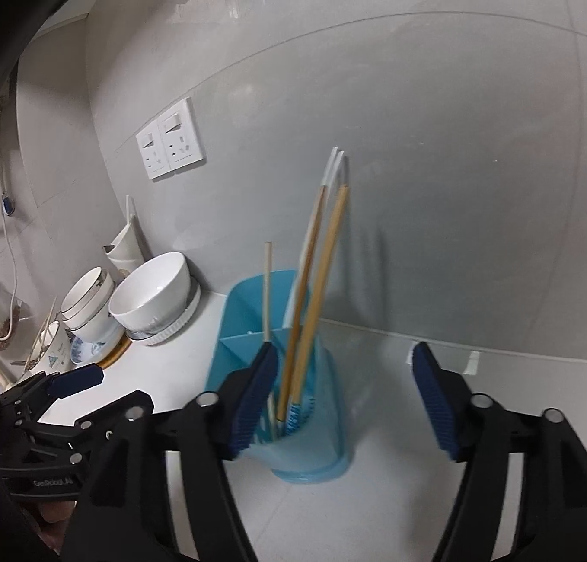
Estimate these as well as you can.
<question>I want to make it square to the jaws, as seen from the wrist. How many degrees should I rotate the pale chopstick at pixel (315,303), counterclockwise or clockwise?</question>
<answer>Turn it CCW by 14°</answer>
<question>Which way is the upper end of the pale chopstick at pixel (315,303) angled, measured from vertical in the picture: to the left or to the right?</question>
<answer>Right</answer>
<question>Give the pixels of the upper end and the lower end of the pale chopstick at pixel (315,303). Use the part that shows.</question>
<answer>(345,184) and (289,423)</answer>
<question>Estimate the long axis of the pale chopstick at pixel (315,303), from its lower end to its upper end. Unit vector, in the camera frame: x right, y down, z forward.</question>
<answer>x=0.23, y=-0.97, z=-0.07</answer>
